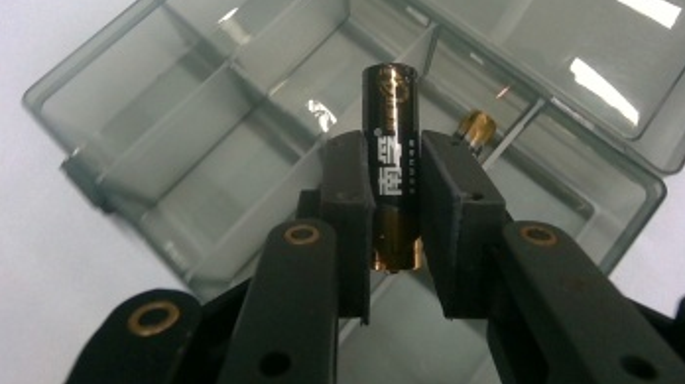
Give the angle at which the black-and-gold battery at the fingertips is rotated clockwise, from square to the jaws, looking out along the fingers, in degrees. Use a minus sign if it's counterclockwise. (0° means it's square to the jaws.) -3
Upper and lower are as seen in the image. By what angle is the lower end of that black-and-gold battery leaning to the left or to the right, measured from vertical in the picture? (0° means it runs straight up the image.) 3 degrees to the right
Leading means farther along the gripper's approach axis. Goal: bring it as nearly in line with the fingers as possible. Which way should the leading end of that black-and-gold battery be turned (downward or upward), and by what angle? turn it 71 degrees downward
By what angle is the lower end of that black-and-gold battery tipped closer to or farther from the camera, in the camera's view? 1 degree farther from the camera
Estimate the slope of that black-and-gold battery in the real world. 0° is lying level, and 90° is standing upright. 16 degrees
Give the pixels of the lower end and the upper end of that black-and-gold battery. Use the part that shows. (398, 270) and (389, 63)
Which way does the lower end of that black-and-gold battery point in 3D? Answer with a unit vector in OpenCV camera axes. x=0.05, y=1.00, z=0.07
